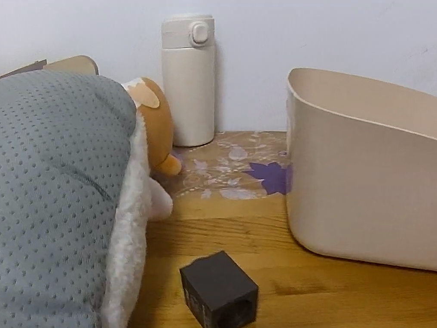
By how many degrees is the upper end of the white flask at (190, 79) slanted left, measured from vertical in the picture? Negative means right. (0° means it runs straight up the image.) 6
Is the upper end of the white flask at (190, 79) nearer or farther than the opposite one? Nearer.
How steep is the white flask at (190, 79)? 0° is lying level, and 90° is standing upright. 85°.
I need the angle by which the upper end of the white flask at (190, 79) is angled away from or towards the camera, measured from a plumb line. 3° towards.
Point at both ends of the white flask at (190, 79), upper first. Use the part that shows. (184, 14) and (197, 145)
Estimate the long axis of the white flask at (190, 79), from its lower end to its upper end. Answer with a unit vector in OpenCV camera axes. x=-0.07, y=-0.87, z=-0.49
